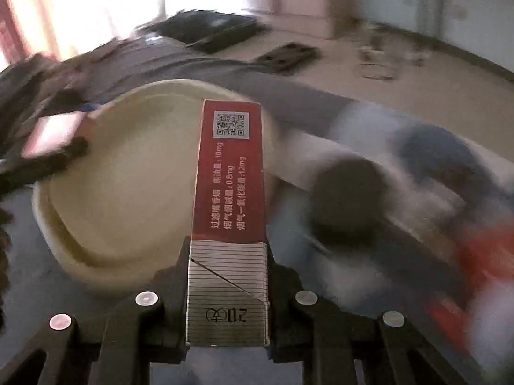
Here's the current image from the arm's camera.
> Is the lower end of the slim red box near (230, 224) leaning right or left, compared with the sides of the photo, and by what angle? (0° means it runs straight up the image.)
Left by 2°.
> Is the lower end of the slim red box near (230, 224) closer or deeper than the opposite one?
Closer.
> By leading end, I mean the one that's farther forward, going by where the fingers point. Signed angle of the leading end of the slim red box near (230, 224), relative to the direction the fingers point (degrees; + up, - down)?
45
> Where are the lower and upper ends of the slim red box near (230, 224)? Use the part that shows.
(224, 347) and (234, 100)
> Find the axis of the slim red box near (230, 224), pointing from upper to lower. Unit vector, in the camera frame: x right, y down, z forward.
[0.01, 0.90, -0.44]
